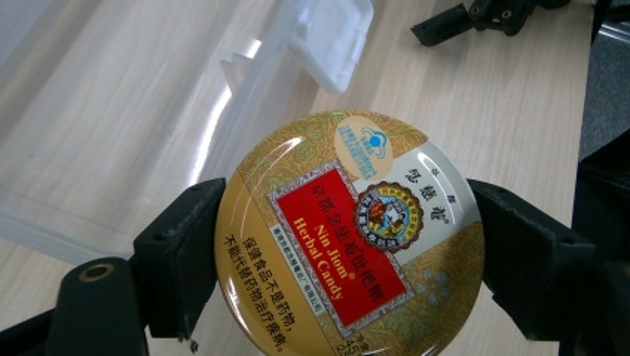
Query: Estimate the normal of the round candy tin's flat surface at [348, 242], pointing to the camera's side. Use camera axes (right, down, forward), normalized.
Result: x=0.00, y=-0.13, z=-0.99
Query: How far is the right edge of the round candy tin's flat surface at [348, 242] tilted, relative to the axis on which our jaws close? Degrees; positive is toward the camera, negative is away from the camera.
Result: 0
